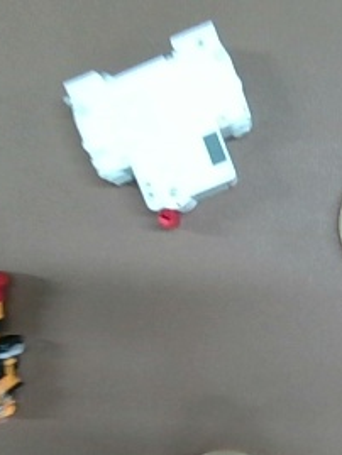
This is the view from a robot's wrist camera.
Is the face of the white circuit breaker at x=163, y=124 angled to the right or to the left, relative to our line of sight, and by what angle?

left by 7 degrees

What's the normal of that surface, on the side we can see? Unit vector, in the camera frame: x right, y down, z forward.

[-0.12, -0.03, -0.99]

